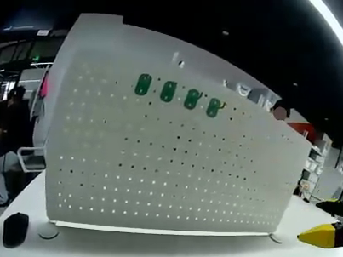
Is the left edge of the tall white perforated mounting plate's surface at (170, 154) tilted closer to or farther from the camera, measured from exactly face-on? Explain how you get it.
Normal (right, down, forward): [0.24, 0.06, -0.97]
Result: Closer
